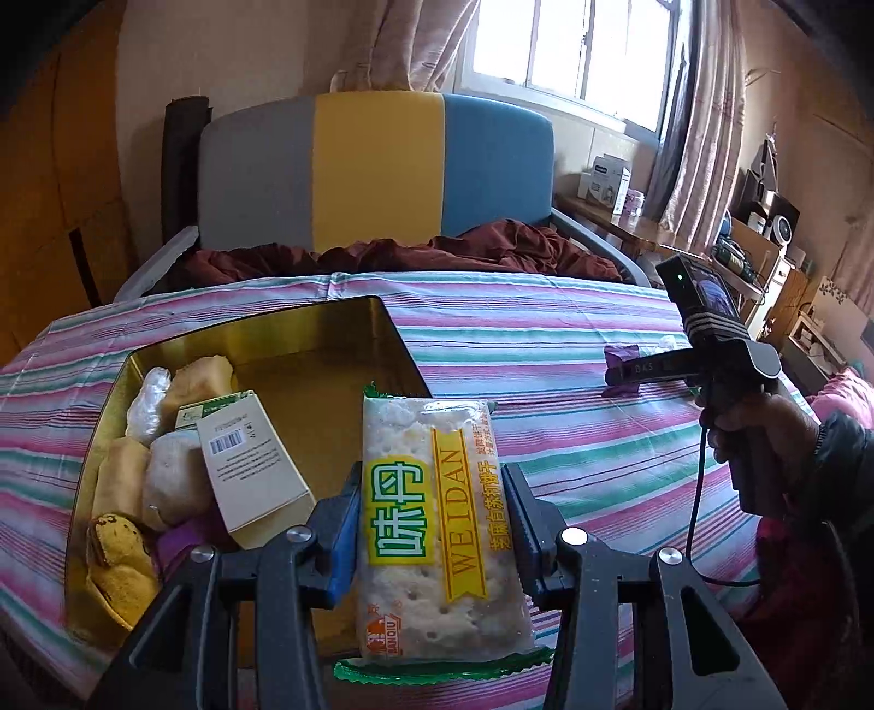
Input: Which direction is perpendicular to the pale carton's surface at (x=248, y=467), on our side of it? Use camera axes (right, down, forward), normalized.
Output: x=0.07, y=-0.82, z=-0.57
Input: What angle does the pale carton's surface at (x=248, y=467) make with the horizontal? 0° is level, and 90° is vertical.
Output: 4 deg
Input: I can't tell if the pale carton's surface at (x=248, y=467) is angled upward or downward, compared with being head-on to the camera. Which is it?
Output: Upward
